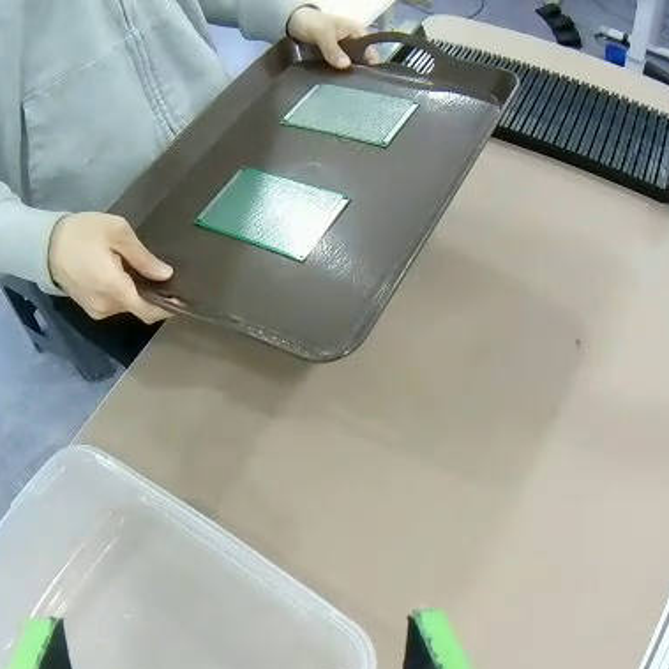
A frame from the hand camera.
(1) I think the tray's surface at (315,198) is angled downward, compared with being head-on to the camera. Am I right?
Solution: no
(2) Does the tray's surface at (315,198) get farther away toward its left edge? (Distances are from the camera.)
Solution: yes
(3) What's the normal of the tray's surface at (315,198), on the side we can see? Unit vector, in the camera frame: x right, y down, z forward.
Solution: (-0.15, -0.56, -0.81)
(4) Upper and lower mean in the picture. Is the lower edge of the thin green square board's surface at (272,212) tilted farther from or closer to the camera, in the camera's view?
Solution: closer to the camera
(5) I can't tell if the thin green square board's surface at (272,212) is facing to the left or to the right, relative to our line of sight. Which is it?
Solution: to the left
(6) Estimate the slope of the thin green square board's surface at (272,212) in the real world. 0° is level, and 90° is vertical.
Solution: 5°
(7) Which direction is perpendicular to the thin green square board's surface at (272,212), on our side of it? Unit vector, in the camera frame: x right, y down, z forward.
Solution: (-0.15, -0.56, -0.81)
